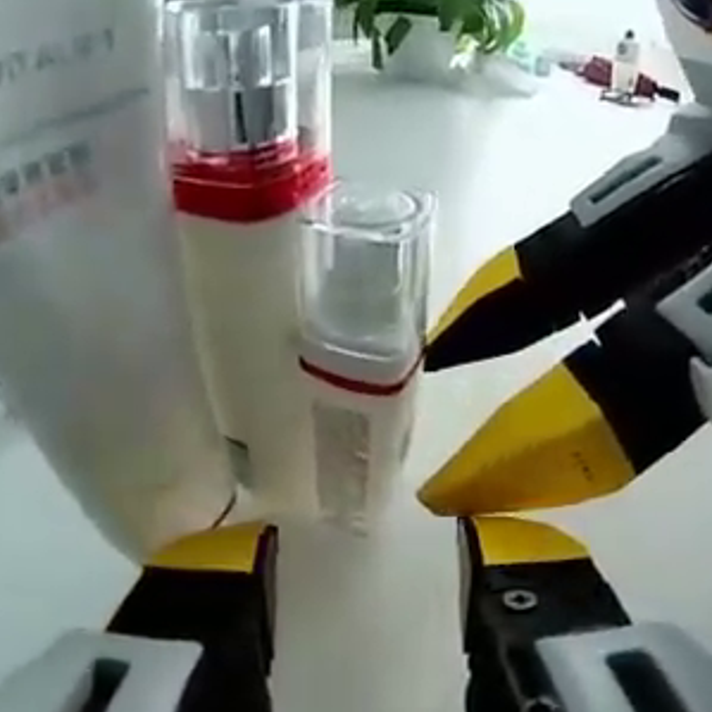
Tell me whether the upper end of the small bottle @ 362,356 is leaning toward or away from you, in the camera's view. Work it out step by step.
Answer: Ends: upper 364,182; lower 360,529
Axis, lower to upper (right, down, forward): x=0.00, y=-0.81, z=-0.59
Result: Toward
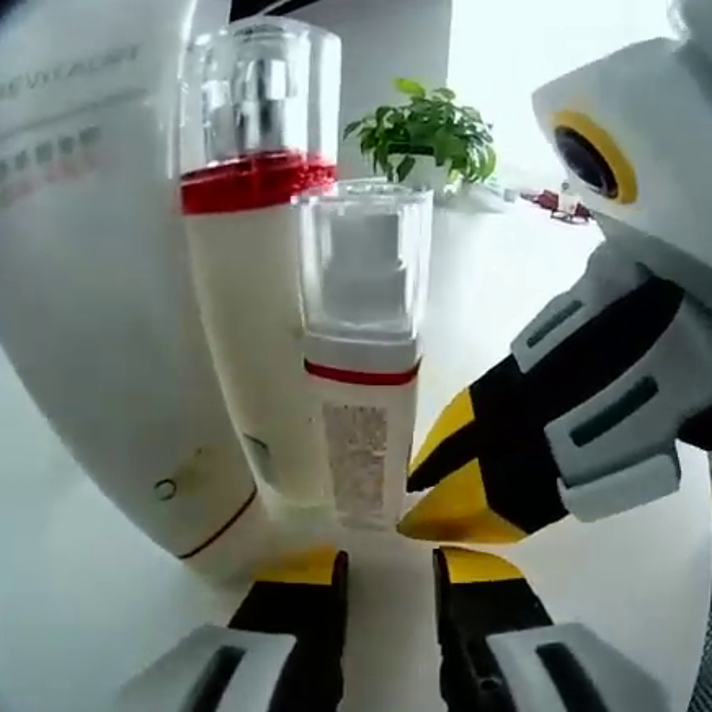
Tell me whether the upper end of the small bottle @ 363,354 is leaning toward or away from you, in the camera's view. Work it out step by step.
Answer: Ends: upper 360,180; lower 371,529
Axis, lower to upper (right, down, forward): x=-0.04, y=-0.86, z=-0.51
Result: Toward
